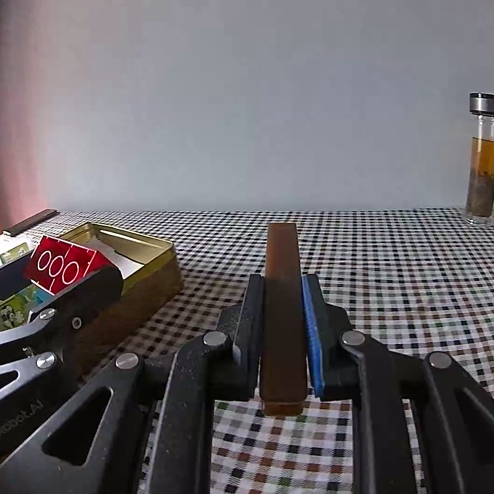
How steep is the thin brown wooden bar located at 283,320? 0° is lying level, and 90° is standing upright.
16 degrees
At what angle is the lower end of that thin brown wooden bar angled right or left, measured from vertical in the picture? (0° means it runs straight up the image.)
Right by 1 degree
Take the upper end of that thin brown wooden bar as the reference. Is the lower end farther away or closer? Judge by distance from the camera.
Closer
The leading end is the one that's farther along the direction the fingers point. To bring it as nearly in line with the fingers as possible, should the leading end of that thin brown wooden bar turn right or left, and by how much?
0 degrees
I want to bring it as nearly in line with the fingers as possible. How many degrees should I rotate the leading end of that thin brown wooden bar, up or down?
Turn it down by 21 degrees
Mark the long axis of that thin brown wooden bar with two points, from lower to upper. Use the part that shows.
283,416 and 282,222
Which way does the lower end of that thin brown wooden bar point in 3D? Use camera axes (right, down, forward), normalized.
x=-0.09, y=0.69, z=-0.72
